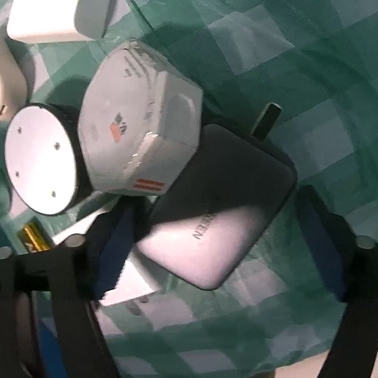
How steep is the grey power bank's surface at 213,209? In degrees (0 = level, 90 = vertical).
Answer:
5°
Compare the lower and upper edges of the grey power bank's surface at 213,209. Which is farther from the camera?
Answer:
the lower edge
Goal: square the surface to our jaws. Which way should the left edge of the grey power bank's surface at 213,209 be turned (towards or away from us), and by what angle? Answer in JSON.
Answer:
{"turn": "towards", "degrees": 4}
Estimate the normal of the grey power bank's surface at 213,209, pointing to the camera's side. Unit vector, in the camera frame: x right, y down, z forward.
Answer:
(-0.18, 0.24, -0.95)
